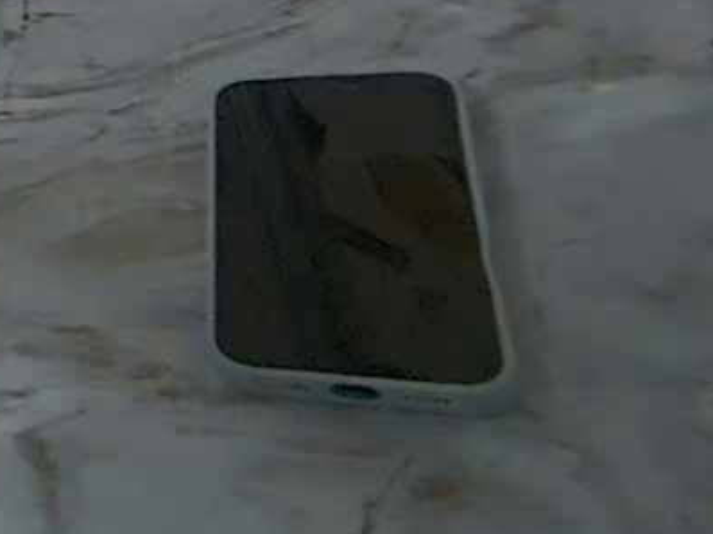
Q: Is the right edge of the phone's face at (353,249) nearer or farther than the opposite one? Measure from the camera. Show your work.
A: Normal (right, down, forward): [-0.11, -0.73, -0.67]
Result: Nearer.
